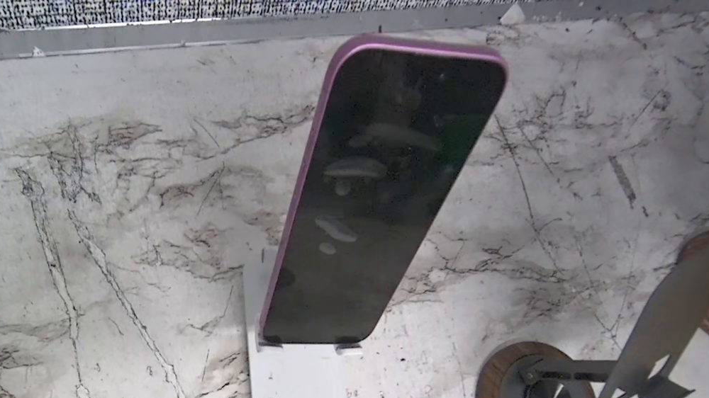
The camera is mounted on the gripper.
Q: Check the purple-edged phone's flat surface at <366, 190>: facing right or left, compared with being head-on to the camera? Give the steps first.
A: Normal (right, down, forward): [0.29, 0.57, -0.77]
Result: Right
